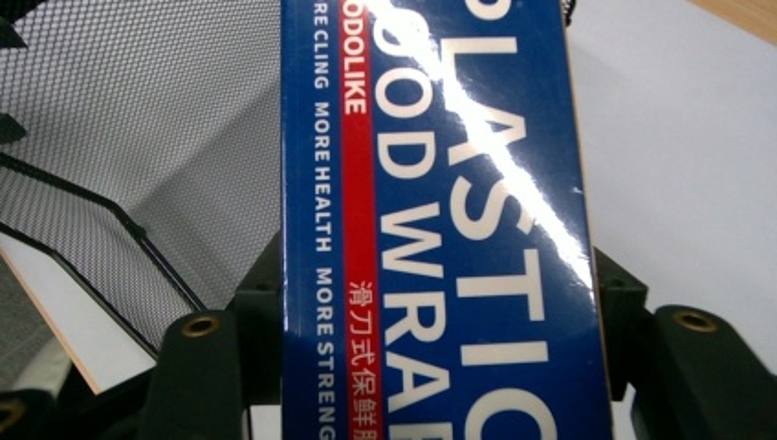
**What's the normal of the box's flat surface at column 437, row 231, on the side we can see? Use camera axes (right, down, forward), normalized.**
[0.01, -0.15, -0.99]

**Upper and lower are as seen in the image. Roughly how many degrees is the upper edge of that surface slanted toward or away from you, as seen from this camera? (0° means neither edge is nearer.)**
Away by 7 degrees.

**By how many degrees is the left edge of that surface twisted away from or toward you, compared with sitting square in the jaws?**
0 degrees.

